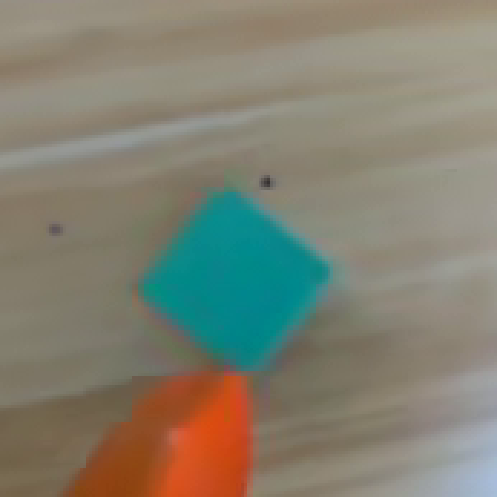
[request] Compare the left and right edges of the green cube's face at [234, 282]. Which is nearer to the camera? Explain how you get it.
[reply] Normal (right, down, forward): x=-0.14, y=-0.09, z=-0.99
Result: the right edge
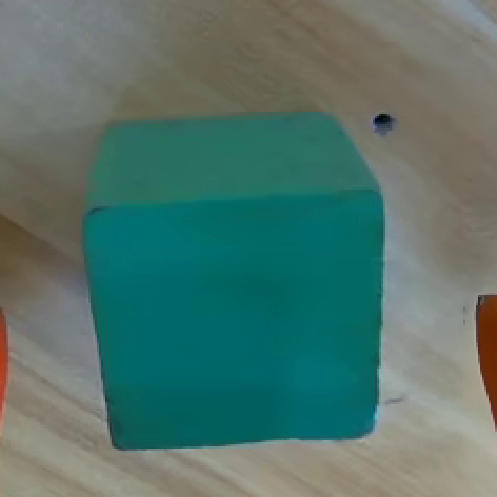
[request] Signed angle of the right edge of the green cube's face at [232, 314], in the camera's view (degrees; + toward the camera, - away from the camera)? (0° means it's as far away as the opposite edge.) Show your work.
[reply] Normal (right, down, forward): x=0.08, y=0.38, z=-0.92
Result: -4
